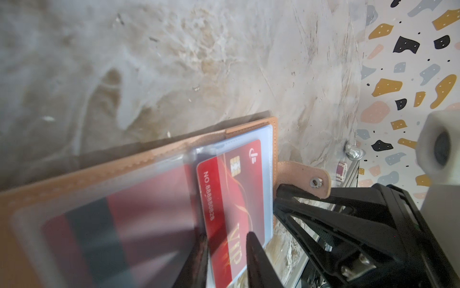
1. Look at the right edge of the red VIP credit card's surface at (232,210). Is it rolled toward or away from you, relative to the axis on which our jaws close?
Away
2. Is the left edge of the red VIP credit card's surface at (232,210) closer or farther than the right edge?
Closer
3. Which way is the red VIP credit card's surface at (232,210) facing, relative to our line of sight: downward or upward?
Down
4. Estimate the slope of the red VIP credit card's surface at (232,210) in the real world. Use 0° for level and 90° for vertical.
1 degree
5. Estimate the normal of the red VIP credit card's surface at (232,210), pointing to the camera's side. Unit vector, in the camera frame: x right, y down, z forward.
(0.68, 0.12, -0.72)
